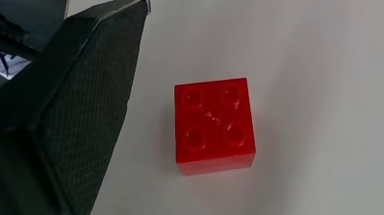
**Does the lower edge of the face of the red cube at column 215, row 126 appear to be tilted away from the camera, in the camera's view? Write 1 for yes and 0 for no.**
0

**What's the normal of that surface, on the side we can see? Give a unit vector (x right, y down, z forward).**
[-0.11, -0.23, -0.97]

